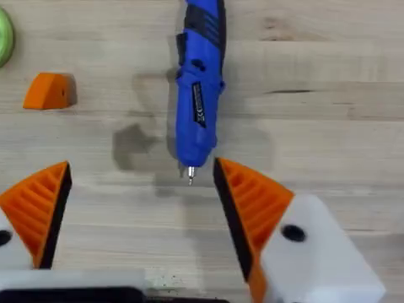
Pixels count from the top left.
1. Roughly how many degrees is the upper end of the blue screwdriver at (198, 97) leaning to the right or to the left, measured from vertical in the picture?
5 degrees right
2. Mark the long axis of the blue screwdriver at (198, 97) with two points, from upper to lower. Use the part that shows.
(207, 0) and (191, 184)
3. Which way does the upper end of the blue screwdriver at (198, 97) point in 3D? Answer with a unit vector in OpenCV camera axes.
x=0.09, y=-0.99, z=-0.11
